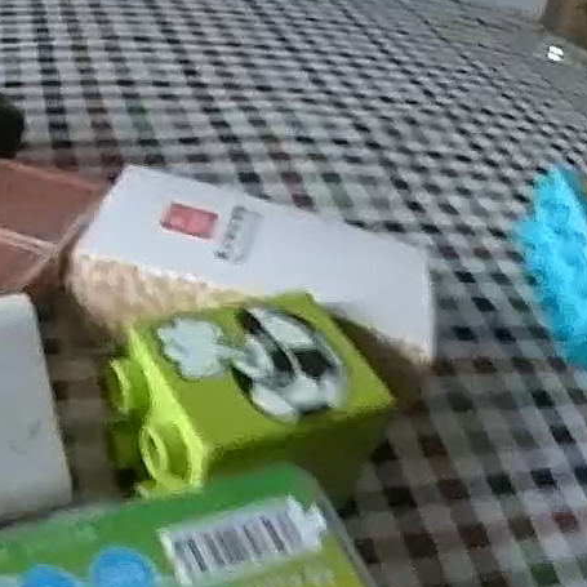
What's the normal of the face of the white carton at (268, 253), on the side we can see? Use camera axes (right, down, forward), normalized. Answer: x=0.23, y=-0.77, z=-0.60
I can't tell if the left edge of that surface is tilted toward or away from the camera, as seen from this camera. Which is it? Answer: toward the camera
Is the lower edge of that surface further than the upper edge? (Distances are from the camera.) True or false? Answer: false
